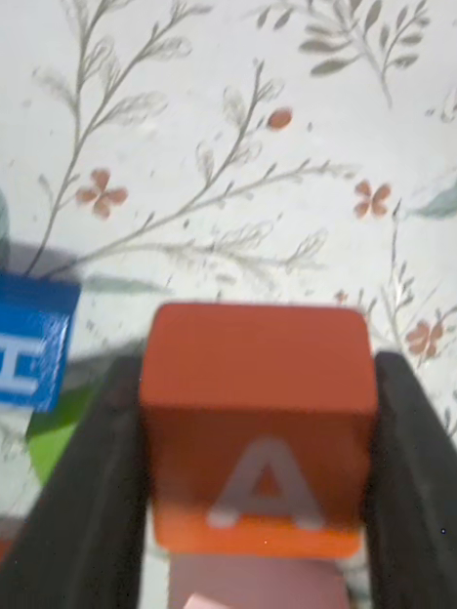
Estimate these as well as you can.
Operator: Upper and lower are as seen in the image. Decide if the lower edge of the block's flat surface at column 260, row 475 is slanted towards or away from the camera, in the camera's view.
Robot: away from the camera
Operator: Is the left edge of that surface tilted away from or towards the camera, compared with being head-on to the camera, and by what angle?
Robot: away from the camera by 2°
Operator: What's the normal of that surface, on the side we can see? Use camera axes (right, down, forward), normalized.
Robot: x=-0.07, y=0.63, z=-0.78
